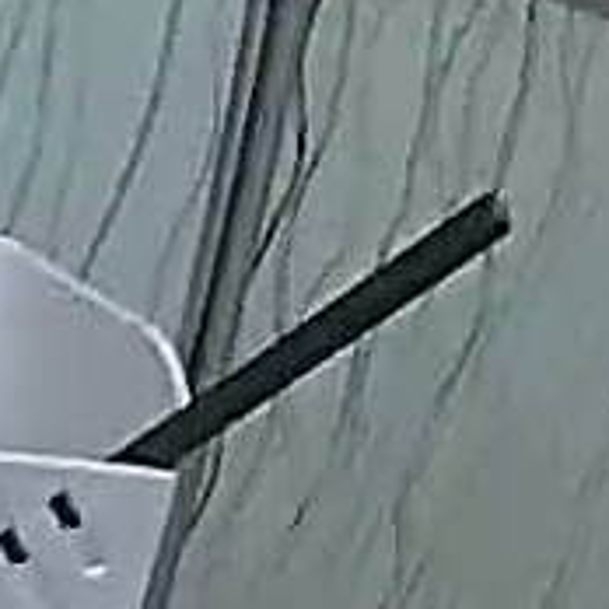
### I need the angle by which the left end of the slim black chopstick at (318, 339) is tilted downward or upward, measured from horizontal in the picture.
Down by 35°.

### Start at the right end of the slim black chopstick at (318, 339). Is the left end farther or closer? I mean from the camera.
Farther.

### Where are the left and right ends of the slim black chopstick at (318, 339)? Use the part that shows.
(127, 470) and (506, 205)

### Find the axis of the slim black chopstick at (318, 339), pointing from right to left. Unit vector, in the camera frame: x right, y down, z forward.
(-0.81, 0.55, 0.22)

